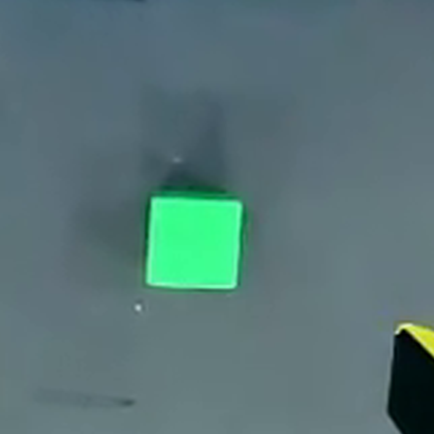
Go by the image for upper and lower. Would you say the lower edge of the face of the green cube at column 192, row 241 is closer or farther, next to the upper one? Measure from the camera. farther
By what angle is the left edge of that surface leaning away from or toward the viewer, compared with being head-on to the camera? 2° toward the viewer
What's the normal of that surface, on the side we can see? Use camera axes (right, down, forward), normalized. (0.07, 0.12, -0.99)
